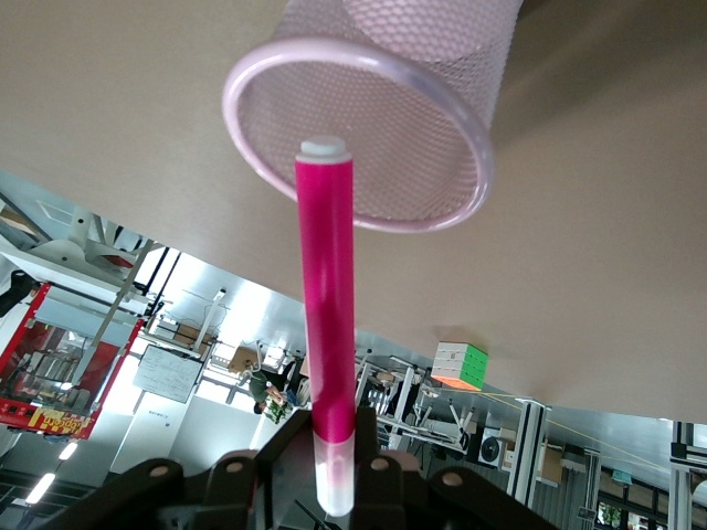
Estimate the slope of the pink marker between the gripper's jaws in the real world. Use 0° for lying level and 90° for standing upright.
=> 40°.
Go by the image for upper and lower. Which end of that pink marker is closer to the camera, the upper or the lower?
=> Upper.
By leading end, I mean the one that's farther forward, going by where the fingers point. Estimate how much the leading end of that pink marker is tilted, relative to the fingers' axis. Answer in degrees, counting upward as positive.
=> -68
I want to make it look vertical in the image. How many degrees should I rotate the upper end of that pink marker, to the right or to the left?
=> Turn it right by 3°.
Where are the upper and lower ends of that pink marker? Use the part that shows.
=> (x=322, y=136) and (x=338, y=515)
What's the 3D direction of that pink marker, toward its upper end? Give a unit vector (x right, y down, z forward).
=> x=-0.01, y=-0.89, z=-0.45
